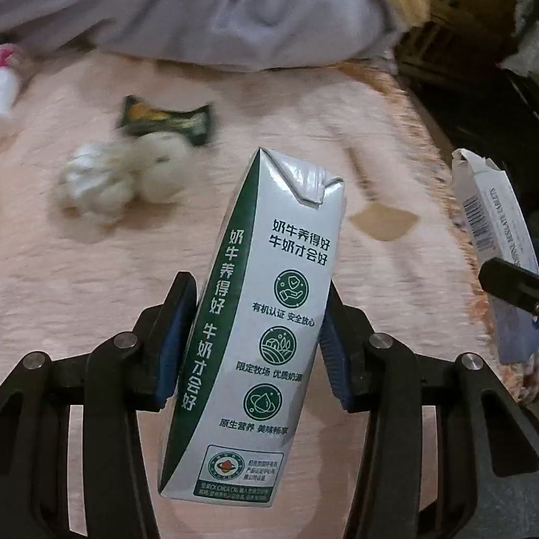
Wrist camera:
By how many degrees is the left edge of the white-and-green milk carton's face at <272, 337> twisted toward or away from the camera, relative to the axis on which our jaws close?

toward the camera by 17 degrees

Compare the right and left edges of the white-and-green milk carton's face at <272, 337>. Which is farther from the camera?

the right edge

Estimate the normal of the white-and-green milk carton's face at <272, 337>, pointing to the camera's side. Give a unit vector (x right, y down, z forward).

(0.36, -0.14, -0.92)

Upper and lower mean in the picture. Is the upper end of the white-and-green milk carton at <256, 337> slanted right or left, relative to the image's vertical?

right

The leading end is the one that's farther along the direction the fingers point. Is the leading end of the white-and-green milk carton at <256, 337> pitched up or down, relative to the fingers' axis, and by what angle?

up by 50 degrees

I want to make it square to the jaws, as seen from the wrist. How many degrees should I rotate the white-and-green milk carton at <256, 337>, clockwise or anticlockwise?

turn it anticlockwise by 19 degrees

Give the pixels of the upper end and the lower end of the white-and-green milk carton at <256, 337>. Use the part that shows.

<301, 157> and <203, 508>

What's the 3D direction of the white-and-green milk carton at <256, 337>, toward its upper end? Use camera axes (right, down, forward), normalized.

(0.24, -0.94, 0.24)

